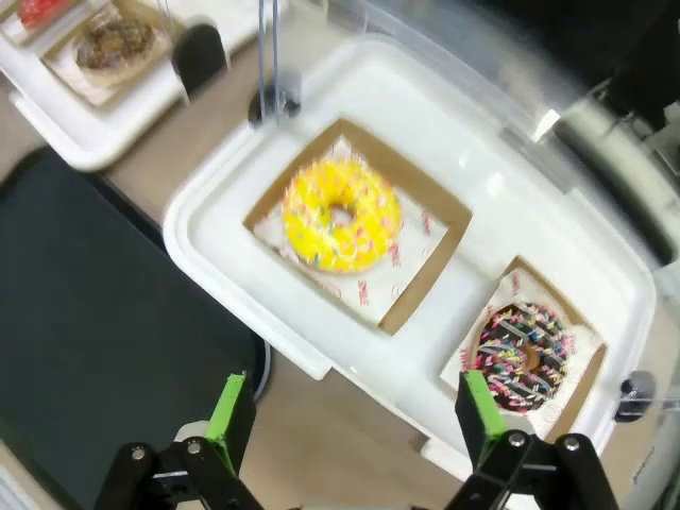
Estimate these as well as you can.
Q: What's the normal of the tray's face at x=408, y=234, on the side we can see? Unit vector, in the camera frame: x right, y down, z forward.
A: x=0.15, y=-0.26, z=-0.95
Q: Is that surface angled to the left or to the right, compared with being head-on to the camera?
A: Right
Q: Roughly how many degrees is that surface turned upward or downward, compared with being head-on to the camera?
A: 19 degrees up
